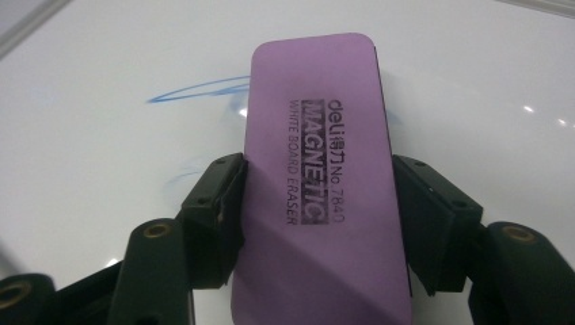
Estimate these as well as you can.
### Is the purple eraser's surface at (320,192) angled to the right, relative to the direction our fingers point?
no

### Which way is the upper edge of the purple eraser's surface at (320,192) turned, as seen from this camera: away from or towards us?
away

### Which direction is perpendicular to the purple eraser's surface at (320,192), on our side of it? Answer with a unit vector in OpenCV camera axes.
[-0.14, -0.35, -0.92]

